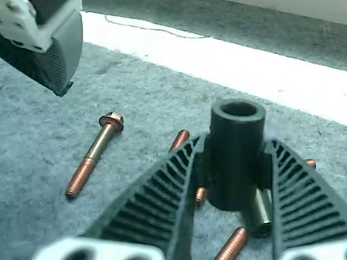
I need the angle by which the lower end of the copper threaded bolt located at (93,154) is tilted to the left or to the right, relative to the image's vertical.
left by 30 degrees
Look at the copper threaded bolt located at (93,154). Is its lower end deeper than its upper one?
no
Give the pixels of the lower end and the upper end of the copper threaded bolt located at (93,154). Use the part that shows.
(67,198) and (117,113)
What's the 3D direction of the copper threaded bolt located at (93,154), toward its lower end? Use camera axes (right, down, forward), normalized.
[-0.28, 0.75, -0.60]
